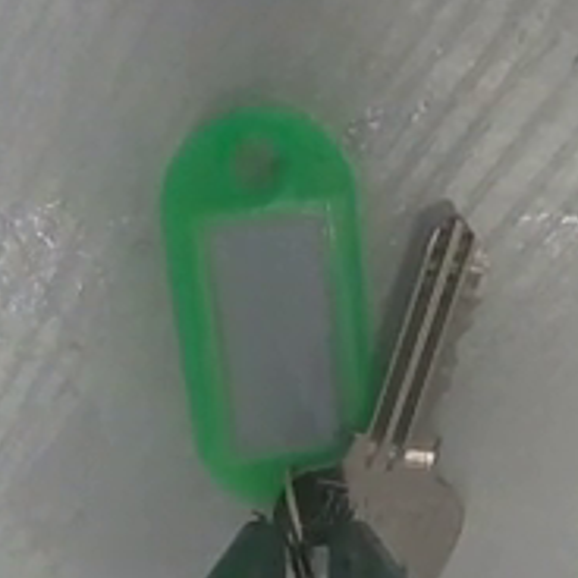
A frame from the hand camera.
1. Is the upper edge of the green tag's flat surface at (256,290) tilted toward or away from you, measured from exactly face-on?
Toward me.
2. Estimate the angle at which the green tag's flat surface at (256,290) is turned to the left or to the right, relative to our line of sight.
To the right by 2°.
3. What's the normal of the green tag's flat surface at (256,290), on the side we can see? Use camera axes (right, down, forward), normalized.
[0.06, 0.31, -0.95]
